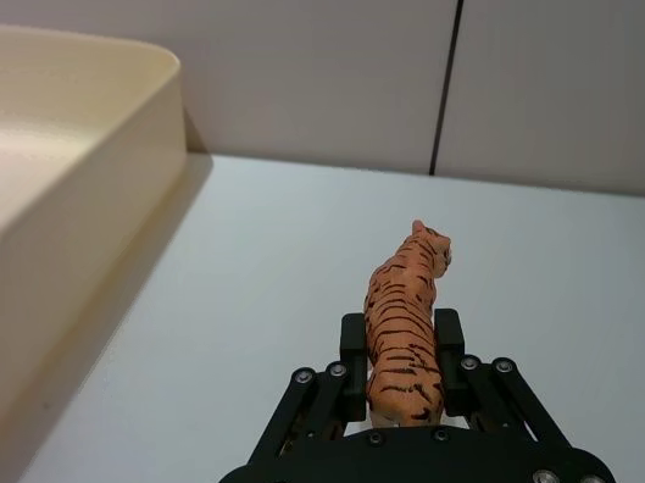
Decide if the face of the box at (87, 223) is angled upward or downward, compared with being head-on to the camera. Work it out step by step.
Normal (right, down, forward): (0.98, 0.19, -0.02)
Result: Down
